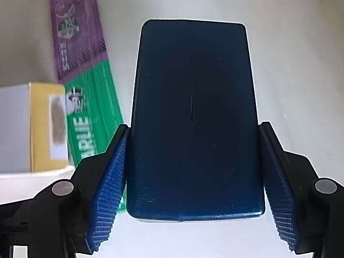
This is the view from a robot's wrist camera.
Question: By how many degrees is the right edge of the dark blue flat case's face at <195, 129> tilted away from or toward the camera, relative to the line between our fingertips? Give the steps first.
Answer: Normal (right, down, forward): x=-0.07, y=-0.28, z=-0.96
Line between the fingertips: x=1.00, y=0.01, z=-0.07
Result: 0°

